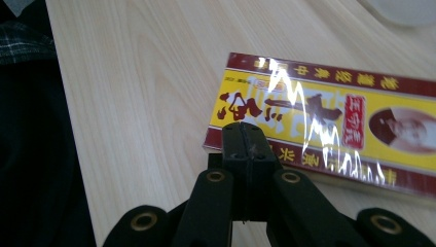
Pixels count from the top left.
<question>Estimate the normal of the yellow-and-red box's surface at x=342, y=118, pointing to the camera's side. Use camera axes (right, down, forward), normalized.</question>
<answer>x=-0.14, y=-0.31, z=-0.94</answer>
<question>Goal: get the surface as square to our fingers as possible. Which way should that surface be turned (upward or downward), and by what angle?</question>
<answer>Turn it down by 36 degrees.</answer>
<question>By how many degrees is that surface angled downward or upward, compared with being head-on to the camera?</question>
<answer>Up by 20 degrees.</answer>
